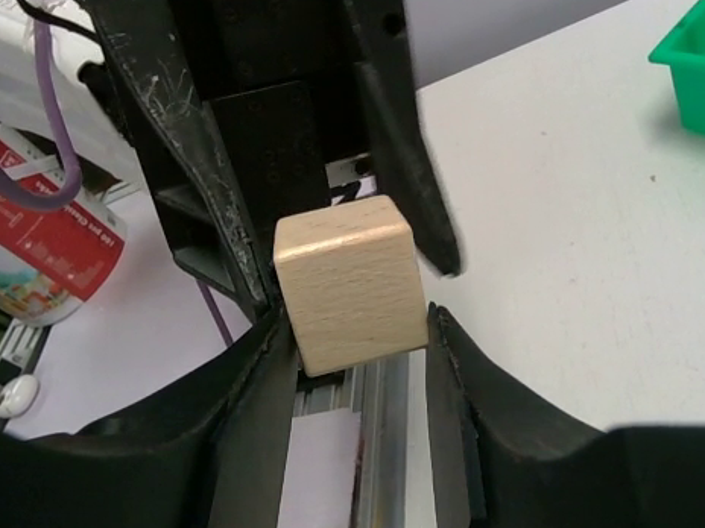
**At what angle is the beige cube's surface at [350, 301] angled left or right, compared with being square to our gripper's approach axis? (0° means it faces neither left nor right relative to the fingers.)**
13 deg right

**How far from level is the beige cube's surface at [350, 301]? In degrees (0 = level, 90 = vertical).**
73 deg

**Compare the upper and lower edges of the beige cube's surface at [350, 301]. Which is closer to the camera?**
upper

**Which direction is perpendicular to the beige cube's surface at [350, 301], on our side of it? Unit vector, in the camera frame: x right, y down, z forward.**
[0.14, 0.38, -0.92]

